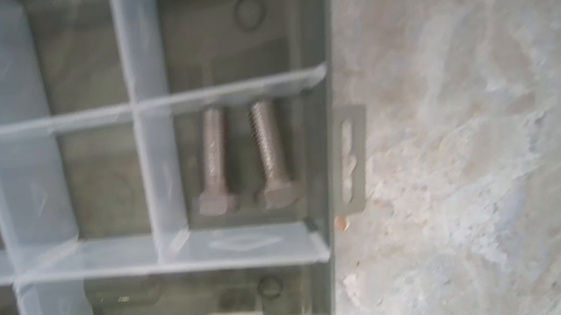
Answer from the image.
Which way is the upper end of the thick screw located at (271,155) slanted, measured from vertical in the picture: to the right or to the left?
Left
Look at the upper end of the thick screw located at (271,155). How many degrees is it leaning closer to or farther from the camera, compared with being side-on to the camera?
Farther by 4°
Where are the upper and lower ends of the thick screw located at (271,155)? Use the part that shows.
(258,101) and (283,206)
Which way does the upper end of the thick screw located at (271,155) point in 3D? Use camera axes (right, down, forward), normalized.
[-0.26, -0.96, 0.05]
